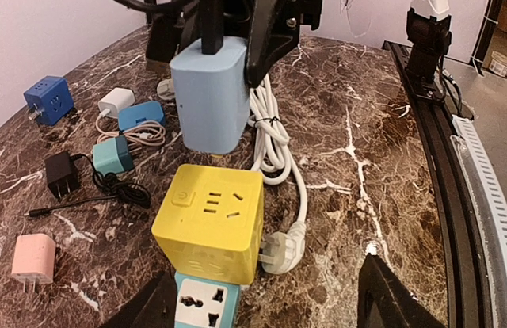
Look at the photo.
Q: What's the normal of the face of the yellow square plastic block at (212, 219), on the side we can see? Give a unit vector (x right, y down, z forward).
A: [-0.01, -0.67, -0.74]
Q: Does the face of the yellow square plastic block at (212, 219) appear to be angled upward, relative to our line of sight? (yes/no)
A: yes
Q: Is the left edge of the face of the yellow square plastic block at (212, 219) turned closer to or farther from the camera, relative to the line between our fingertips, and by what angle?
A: 0 degrees
